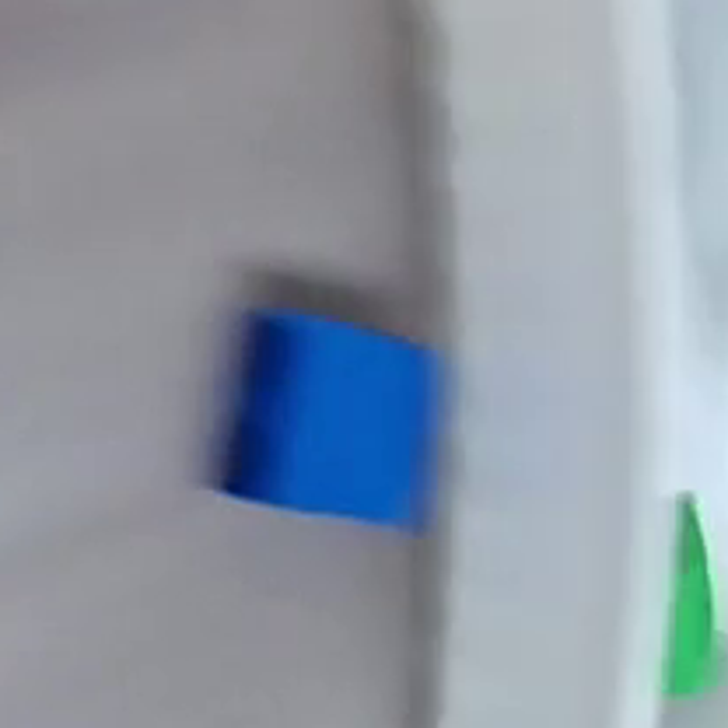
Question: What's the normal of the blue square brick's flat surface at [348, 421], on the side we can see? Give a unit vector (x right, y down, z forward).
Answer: [0.70, 0.10, -0.71]

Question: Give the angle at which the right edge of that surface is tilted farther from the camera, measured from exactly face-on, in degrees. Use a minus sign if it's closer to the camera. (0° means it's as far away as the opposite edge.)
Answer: 44

